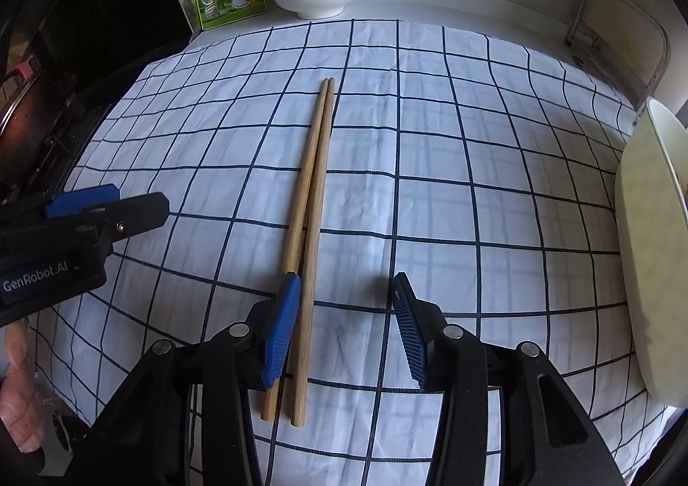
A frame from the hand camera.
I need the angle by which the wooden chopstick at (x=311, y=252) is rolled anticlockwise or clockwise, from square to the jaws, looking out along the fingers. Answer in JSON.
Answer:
{"direction": "clockwise", "degrees": 4}
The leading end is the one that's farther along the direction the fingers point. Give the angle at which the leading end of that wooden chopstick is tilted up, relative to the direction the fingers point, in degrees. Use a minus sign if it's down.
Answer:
49
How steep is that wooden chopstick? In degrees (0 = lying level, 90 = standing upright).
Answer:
0°.
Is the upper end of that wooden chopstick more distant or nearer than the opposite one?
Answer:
More distant.
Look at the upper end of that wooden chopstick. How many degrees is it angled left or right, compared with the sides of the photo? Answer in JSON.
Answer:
{"direction": "right", "degrees": 6}
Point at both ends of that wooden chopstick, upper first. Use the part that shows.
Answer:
(x=333, y=78) and (x=299, y=426)
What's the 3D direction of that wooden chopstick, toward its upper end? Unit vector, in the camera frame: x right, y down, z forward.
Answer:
x=0.05, y=-0.93, z=0.36
